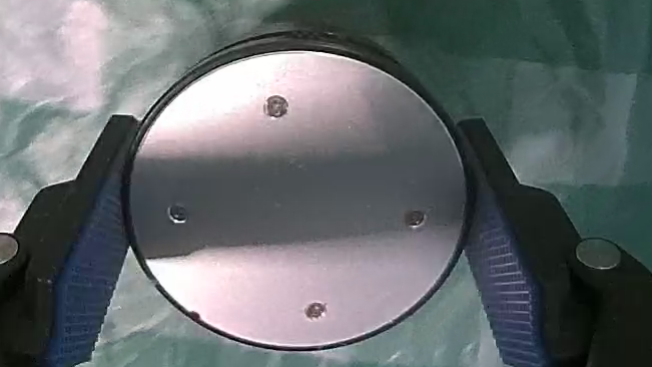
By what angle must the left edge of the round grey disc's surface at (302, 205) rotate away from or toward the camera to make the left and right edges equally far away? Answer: 0°.
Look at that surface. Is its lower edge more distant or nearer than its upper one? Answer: More distant.
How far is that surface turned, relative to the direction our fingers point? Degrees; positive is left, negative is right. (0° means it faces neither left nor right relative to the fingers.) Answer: 1
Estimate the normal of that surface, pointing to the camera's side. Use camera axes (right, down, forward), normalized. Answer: (0.03, 0.31, -0.95)
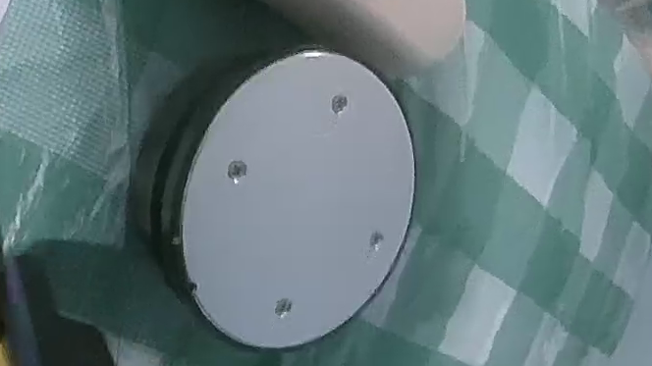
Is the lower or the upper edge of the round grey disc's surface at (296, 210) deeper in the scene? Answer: The lower edge.
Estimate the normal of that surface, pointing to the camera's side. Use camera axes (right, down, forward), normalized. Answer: (0.60, 0.20, -0.78)
